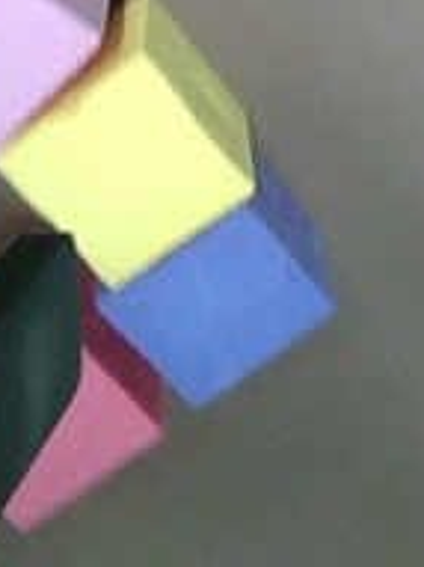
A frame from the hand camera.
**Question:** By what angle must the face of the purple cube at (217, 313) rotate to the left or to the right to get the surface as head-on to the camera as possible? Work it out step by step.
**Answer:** Normal (right, down, forward): [0.08, 0.60, -0.80]
Result: Turn it to the left by 6 degrees

